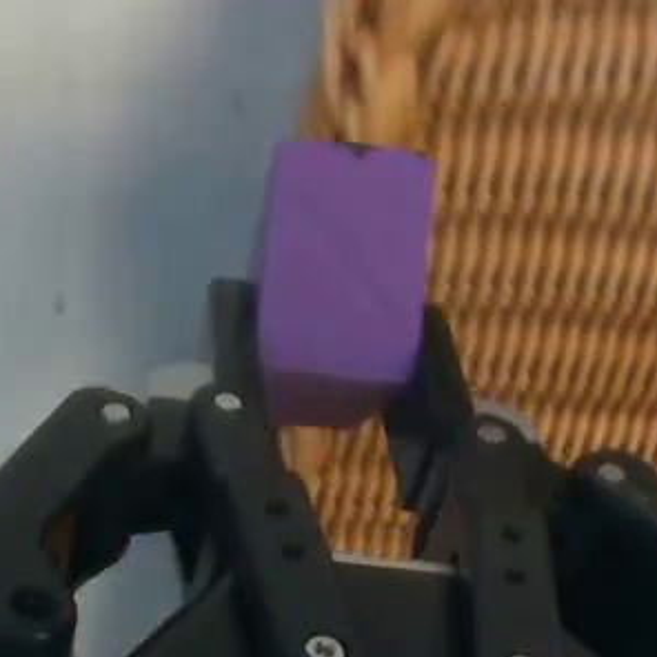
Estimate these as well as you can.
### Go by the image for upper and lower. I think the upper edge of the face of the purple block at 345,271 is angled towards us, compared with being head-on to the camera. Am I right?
No.

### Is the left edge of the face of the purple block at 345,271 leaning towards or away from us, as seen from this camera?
Towards us.

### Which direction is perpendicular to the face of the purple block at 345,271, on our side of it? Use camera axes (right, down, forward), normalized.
x=0.18, y=-0.37, z=-0.91

